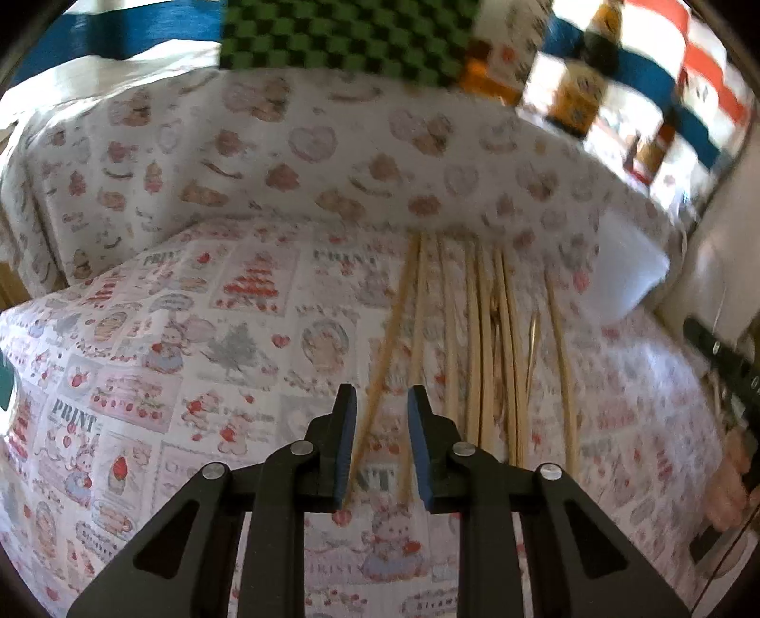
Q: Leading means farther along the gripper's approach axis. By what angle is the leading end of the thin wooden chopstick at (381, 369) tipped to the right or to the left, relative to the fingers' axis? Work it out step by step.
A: Ends: upper (418, 233); lower (343, 504)
Axis, lower to upper (right, down, forward): [0.22, -0.67, 0.71]
Fingers: [-0.02, -0.24, 0.97]
Result: 15 degrees right
